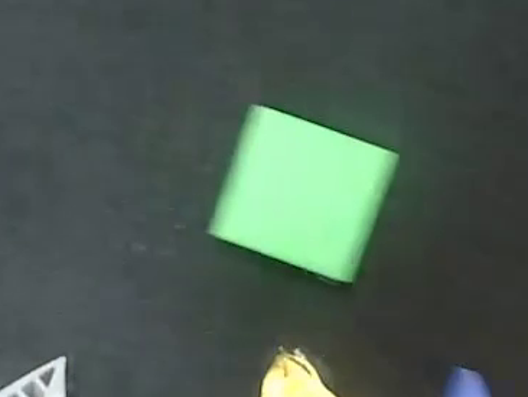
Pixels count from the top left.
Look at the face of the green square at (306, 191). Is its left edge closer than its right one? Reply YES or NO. YES
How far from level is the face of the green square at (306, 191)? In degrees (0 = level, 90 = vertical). 1°
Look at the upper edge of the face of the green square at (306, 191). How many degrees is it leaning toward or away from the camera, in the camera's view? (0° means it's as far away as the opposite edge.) 5° away
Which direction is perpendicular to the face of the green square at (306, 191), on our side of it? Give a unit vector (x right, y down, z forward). [0.13, -0.08, -0.99]
